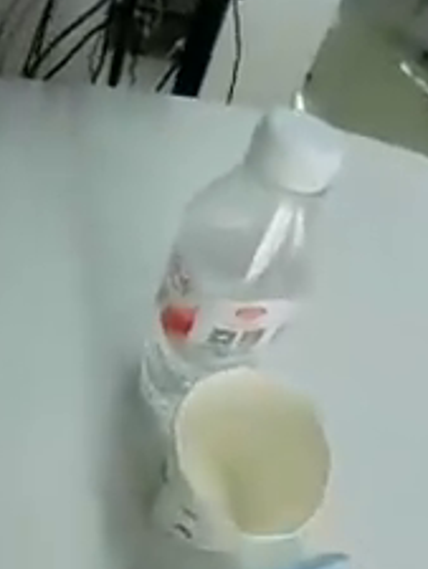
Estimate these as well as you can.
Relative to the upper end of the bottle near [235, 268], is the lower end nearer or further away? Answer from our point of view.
further away

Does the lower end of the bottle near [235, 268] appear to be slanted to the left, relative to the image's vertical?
yes

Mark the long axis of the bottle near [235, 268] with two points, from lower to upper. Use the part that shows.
[152, 415] and [318, 121]

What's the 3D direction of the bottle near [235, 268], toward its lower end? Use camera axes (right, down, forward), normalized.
[-0.39, 0.72, 0.57]

